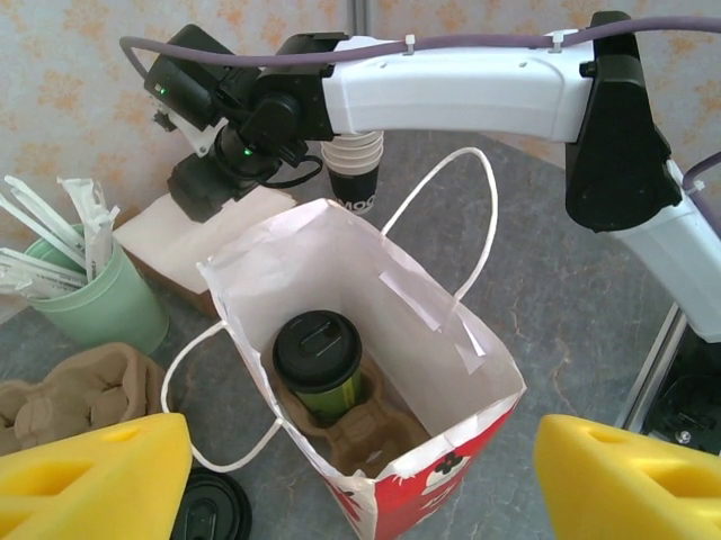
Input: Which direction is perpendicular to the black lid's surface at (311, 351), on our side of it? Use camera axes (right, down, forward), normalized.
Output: x=-0.10, y=-0.62, z=-0.78
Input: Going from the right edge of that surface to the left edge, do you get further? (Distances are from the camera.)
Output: yes
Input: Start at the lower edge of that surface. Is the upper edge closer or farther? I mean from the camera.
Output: farther
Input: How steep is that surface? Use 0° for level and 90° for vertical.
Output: 5°
